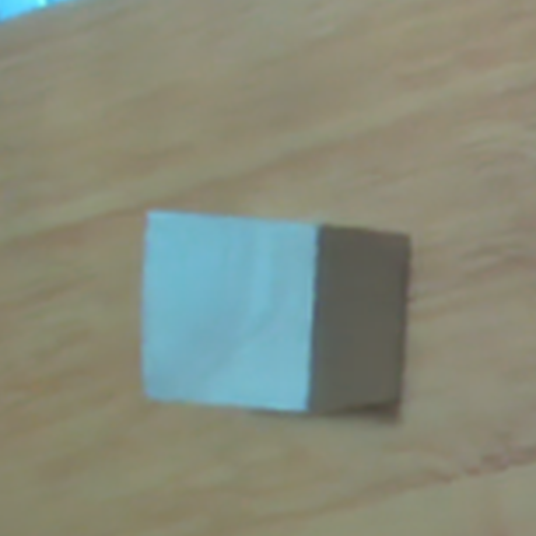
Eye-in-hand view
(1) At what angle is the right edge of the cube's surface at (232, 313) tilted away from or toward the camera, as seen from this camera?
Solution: 30° toward
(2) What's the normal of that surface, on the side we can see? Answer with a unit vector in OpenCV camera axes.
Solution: x=-0.48, y=-0.02, z=-0.87
